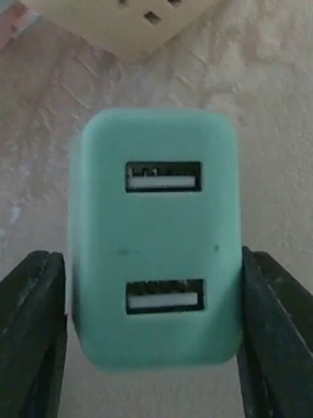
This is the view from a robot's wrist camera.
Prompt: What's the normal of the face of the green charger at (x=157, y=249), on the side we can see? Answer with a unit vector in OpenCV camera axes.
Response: x=0.06, y=0.06, z=-1.00

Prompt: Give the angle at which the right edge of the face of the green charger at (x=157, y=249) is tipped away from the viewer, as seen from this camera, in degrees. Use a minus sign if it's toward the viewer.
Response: 4

